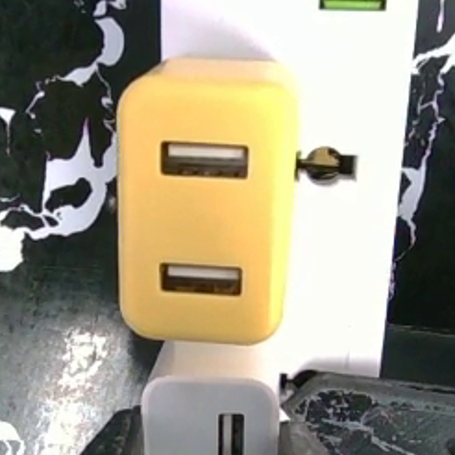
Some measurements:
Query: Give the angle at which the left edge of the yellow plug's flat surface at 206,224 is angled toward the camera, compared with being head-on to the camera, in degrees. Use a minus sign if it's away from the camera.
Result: -3
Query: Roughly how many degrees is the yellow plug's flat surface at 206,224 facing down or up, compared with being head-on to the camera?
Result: down by 14 deg
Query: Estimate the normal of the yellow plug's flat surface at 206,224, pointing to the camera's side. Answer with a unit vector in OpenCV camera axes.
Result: (-0.03, 0.24, -0.97)
